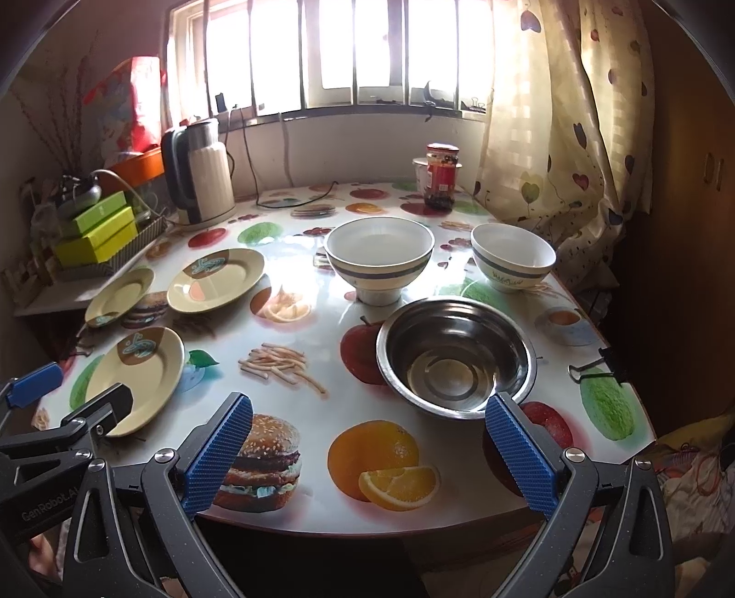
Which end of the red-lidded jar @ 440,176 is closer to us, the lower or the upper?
Upper
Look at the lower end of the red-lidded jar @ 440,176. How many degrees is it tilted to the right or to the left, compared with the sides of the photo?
4° left
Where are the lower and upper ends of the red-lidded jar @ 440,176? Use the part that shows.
438,209 and 442,143
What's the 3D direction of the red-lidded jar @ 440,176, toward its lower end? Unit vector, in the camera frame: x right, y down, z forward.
(0.03, 0.79, 0.61)
